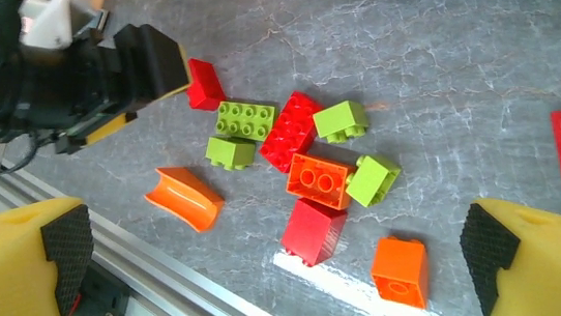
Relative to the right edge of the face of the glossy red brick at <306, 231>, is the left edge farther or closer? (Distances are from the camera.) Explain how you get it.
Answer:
Normal (right, down, forward): (-0.52, 0.01, -0.86)
Result: Farther
